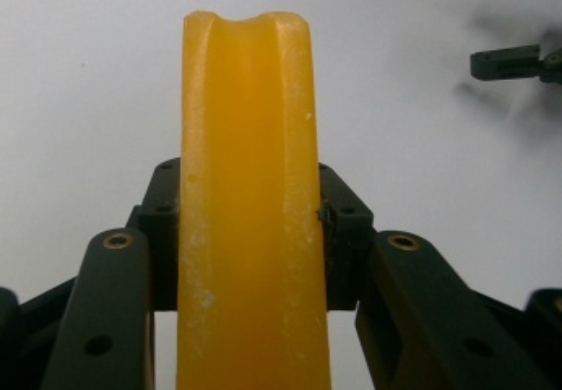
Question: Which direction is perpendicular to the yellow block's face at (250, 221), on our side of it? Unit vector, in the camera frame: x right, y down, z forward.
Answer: x=0.19, y=-0.22, z=-0.96

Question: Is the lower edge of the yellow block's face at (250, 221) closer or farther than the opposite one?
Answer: closer

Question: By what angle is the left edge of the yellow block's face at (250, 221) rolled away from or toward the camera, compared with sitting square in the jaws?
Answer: 1 degree toward the camera

